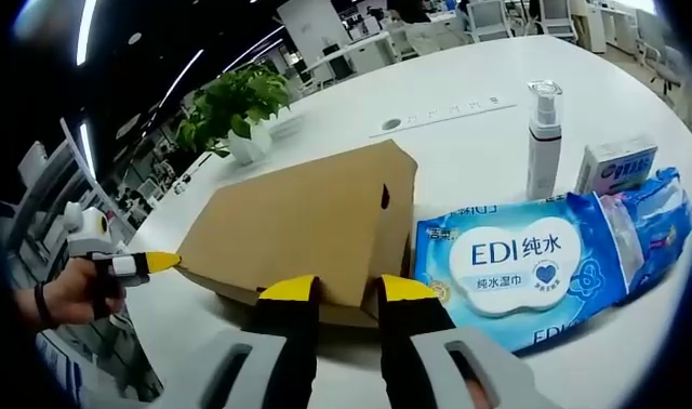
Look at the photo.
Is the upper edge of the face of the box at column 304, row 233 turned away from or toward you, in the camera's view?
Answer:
Away from me.
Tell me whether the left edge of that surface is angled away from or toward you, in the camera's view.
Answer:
Away from me.
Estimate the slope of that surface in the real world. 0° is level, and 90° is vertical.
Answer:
5°.
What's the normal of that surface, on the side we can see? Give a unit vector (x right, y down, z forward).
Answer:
[-0.45, -0.60, -0.66]
